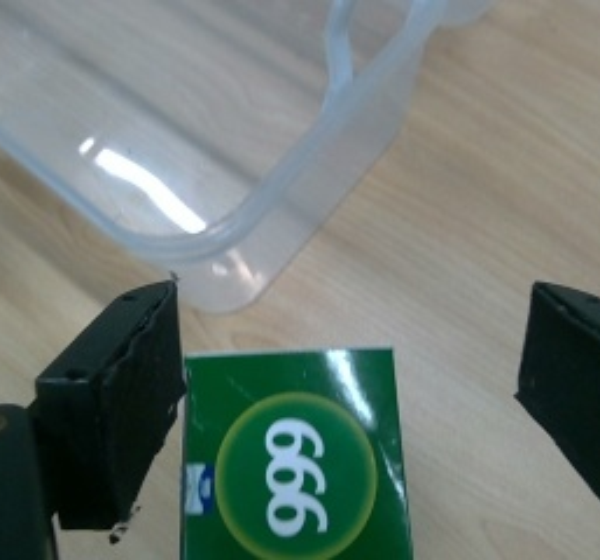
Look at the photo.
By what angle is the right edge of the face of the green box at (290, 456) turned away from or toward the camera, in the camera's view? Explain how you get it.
Normal (right, down, forward): (0.01, -0.33, -0.94)
Result: 0°
